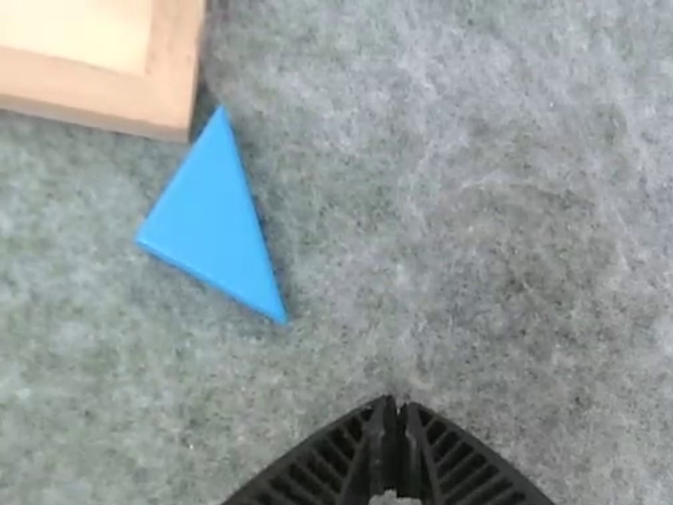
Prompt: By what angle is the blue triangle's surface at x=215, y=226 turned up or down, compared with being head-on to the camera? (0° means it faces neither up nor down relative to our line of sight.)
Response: up by 12 degrees

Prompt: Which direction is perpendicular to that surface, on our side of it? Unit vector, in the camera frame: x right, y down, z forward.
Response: (0.19, -0.16, -0.97)

